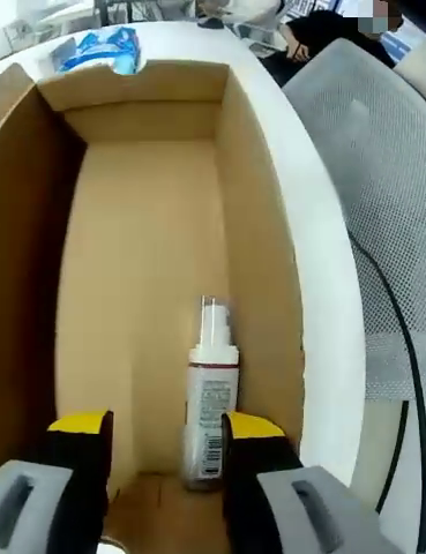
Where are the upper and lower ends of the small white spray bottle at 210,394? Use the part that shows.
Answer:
219,297 and 194,489
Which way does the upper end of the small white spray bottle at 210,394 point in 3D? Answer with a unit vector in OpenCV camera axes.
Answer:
(0.07, -0.94, 0.35)
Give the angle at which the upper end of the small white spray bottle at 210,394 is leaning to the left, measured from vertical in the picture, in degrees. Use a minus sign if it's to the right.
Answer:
-7
